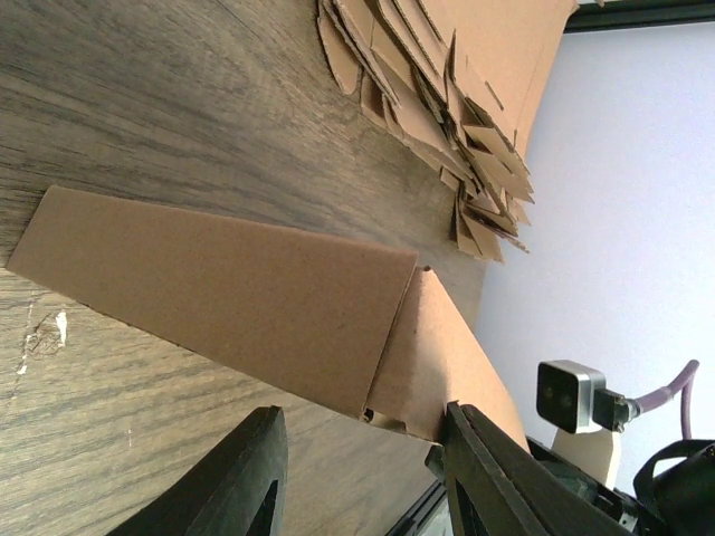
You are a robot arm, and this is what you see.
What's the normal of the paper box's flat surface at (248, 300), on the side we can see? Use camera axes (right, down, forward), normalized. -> [-0.39, -0.34, -0.85]
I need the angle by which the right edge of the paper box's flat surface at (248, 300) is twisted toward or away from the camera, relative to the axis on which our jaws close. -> toward the camera by 22°
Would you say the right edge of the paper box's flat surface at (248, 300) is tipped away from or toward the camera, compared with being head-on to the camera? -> toward the camera
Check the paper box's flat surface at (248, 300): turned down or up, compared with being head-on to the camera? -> up
